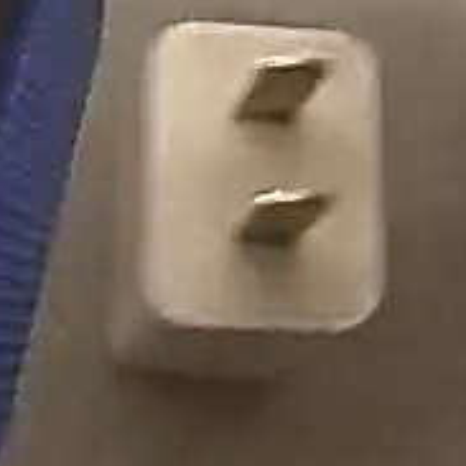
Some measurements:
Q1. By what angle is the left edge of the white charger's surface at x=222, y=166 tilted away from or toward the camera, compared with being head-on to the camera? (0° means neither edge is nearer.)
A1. 5 deg toward the camera.

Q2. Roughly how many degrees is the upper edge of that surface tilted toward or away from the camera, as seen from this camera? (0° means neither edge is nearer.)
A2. 5 deg away from the camera.

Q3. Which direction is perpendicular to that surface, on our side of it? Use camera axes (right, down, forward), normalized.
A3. (0.09, -0.05, -0.99)

